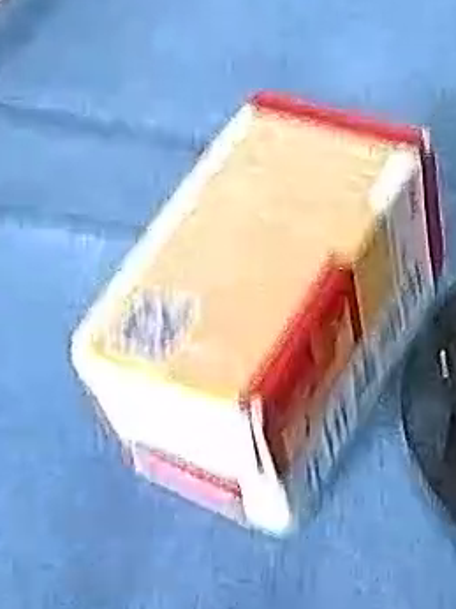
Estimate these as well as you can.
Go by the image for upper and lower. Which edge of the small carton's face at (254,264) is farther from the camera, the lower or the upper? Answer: the upper edge
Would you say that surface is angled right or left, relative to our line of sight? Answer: left
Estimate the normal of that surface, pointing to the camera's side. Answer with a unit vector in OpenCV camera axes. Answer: x=-0.20, y=-0.64, z=-0.74
